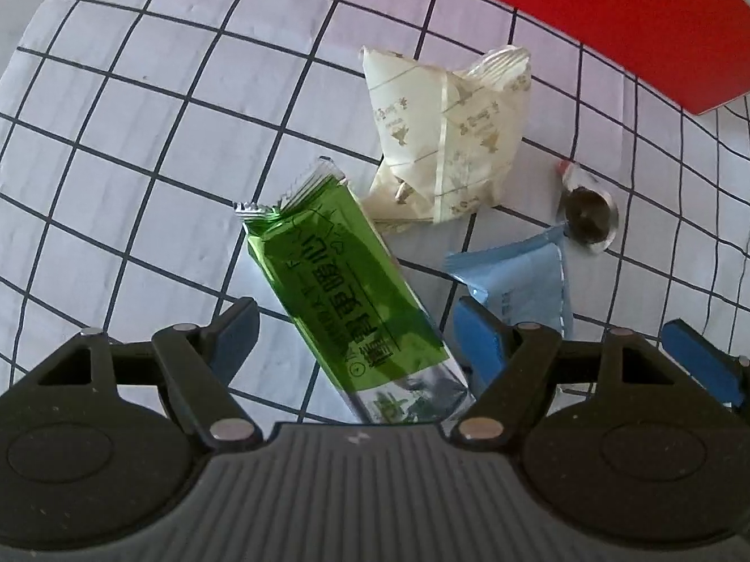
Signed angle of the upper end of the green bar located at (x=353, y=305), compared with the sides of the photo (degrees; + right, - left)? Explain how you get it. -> Ends: upper (x=277, y=178); lower (x=432, y=427)
Result: -32
